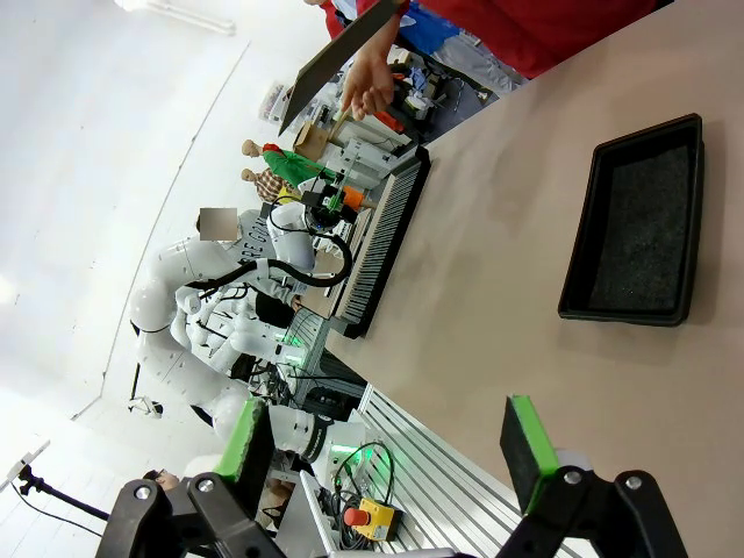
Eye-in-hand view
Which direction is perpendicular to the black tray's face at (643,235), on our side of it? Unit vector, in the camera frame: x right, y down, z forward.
x=-0.89, y=-0.37, z=-0.27
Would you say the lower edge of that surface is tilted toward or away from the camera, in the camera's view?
Toward the camera
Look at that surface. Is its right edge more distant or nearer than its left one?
Nearer
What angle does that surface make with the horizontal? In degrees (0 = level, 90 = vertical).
1°
